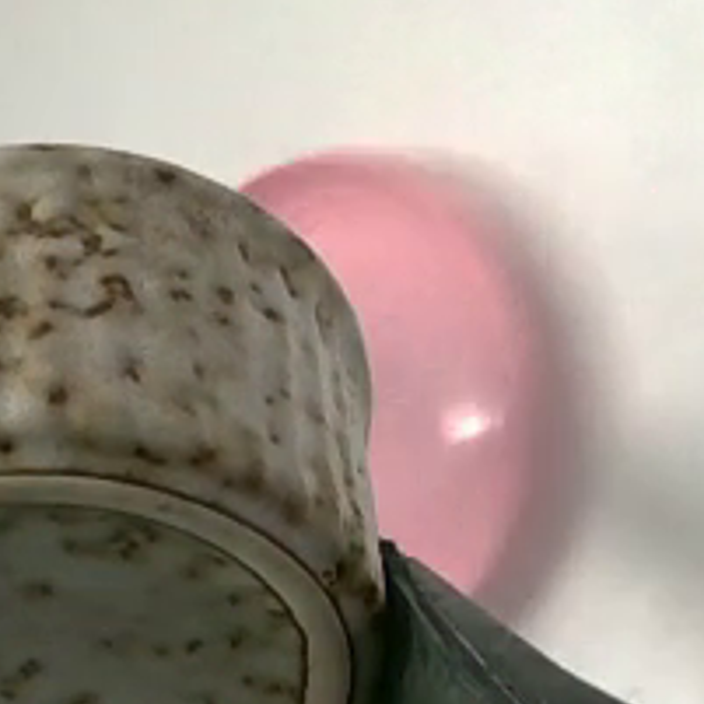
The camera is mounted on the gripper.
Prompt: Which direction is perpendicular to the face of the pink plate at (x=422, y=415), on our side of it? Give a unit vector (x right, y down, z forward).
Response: [-0.68, -0.09, -0.72]

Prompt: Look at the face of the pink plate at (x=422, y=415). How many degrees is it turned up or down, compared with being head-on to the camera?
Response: 5 degrees up

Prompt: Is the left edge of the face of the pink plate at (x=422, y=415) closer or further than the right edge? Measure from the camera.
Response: Further

